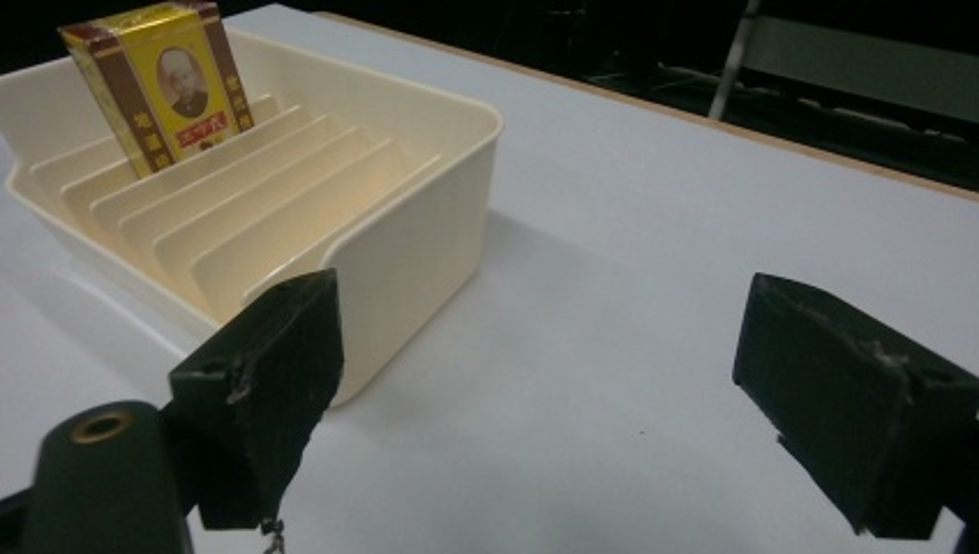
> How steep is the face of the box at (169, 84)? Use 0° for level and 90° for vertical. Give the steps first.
Normal (right, down, forward): [0.83, 0.42, -0.36]
Up: [0.02, -0.72, -0.70]
Result: 88 degrees
